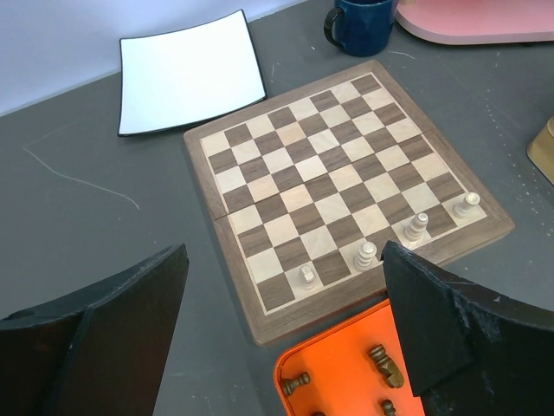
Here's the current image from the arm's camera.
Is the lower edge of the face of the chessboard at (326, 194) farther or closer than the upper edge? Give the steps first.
Normal (right, down, forward): [-0.12, -0.45, -0.88]
Result: Closer.
